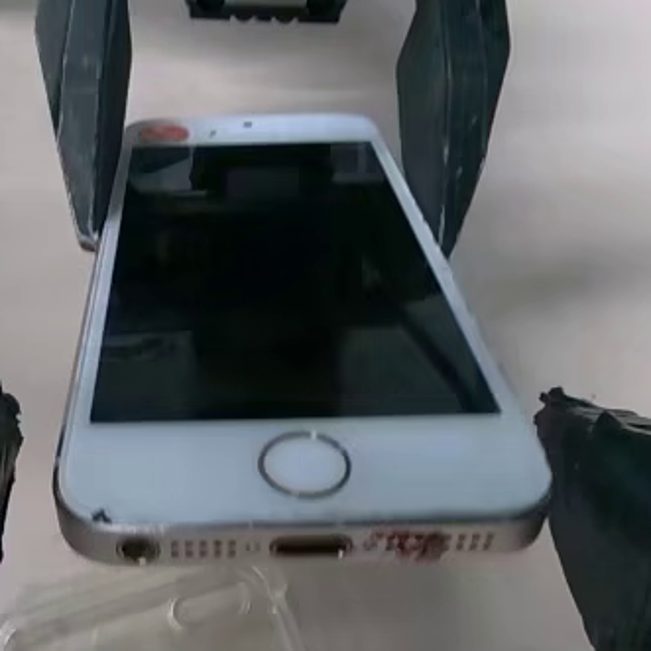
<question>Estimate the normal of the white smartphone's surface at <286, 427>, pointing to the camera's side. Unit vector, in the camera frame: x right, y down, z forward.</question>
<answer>x=0.07, y=-0.77, z=-0.63</answer>
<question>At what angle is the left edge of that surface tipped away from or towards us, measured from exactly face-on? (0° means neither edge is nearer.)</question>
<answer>Towards us by 3°.</answer>
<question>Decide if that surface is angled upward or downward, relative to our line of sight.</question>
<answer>Upward.</answer>
